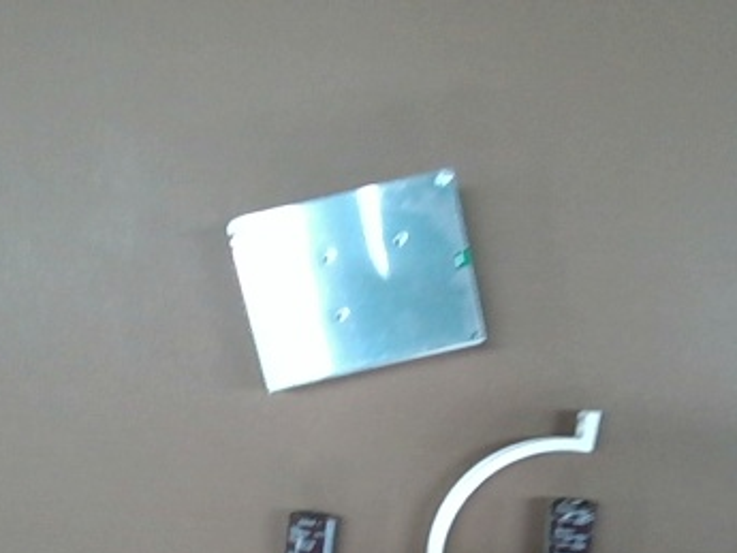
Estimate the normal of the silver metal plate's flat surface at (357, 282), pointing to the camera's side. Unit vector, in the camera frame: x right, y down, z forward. x=0.01, y=-0.06, z=-1.00
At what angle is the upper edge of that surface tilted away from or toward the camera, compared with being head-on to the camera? 3° away from the camera.
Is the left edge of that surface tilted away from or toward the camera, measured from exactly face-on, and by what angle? 0°.
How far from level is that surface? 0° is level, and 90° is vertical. 1°.
